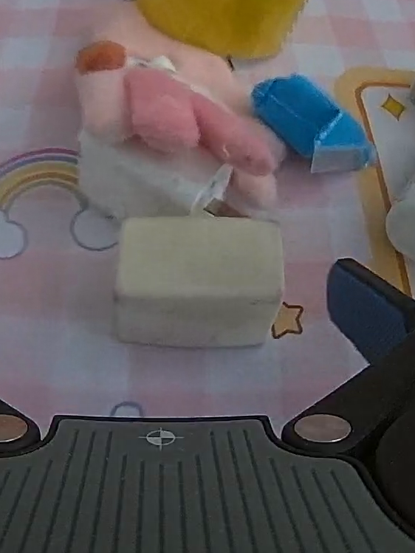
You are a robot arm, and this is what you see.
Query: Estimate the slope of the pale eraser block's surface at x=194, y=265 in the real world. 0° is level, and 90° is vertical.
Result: 3 degrees
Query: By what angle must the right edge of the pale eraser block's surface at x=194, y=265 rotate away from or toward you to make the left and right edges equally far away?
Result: Turn it toward me by 4 degrees
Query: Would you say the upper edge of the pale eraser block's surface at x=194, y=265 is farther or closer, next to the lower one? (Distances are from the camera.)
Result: Farther
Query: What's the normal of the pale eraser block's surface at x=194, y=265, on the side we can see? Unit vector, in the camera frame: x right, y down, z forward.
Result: x=0.08, y=-0.39, z=-0.92
